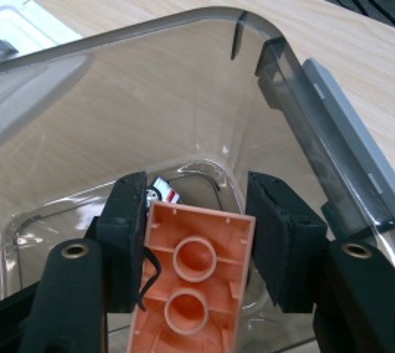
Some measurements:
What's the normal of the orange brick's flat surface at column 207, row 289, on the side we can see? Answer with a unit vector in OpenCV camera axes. x=-0.01, y=-0.17, z=-0.98
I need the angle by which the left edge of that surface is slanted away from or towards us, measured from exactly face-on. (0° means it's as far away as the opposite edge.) 1° towards us.
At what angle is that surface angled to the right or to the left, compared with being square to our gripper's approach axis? 6° to the left.
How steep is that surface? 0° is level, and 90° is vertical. 14°.
